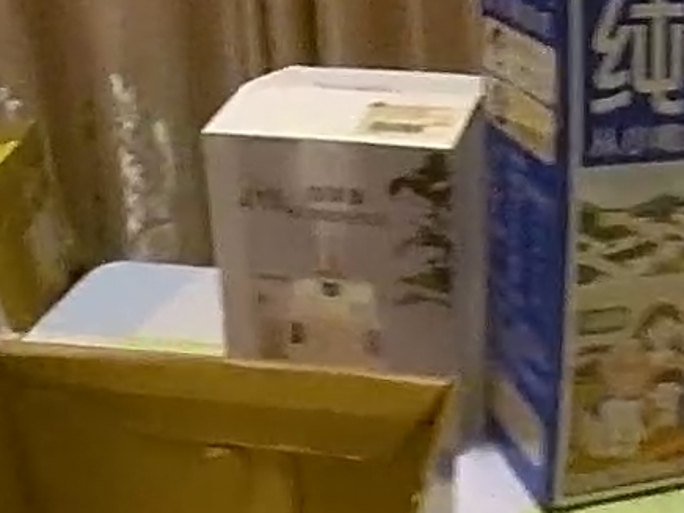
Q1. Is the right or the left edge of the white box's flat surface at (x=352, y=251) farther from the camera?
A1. left

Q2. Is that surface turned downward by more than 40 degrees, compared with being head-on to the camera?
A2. no

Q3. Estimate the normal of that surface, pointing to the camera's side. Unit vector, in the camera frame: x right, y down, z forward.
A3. [-0.30, 0.39, -0.87]

